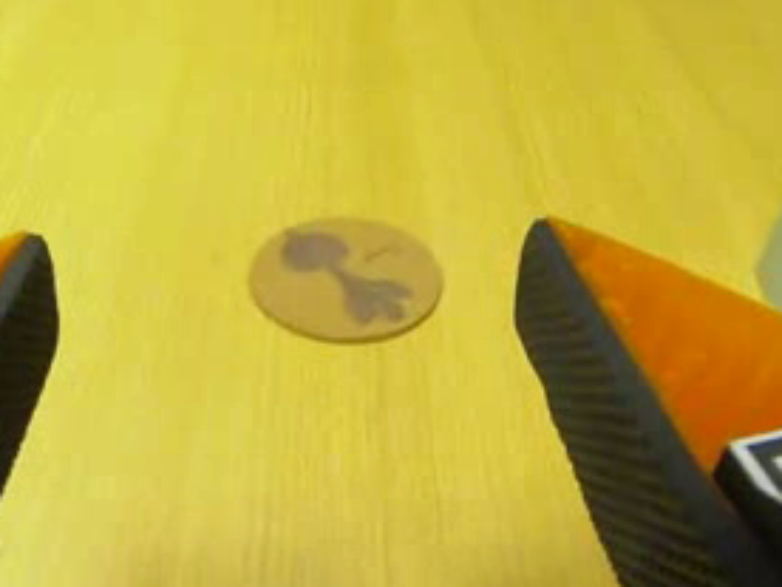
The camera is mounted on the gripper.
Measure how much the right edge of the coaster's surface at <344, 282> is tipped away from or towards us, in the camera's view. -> away by 4°
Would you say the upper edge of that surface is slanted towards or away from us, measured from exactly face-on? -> away
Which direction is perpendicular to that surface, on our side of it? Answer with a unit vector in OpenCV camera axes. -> (0.09, -0.64, -0.76)
